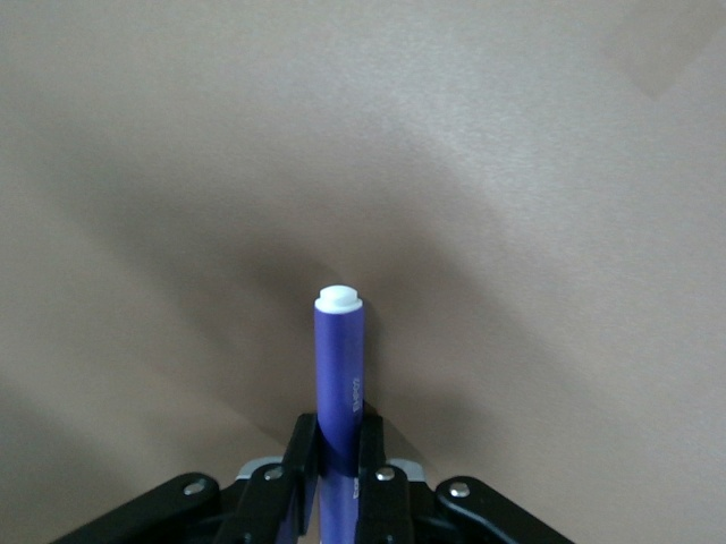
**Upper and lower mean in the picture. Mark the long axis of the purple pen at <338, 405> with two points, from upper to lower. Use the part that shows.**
<342, 286> and <335, 543>

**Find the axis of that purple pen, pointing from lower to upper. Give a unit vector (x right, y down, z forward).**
x=0.04, y=-0.97, z=-0.24

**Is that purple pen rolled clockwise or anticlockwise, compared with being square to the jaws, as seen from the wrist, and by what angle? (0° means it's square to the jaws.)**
Clockwise by 4 deg

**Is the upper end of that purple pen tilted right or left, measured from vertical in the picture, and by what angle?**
Right by 2 deg

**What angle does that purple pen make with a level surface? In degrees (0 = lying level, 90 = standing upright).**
1 deg

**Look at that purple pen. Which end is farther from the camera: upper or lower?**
The lower end

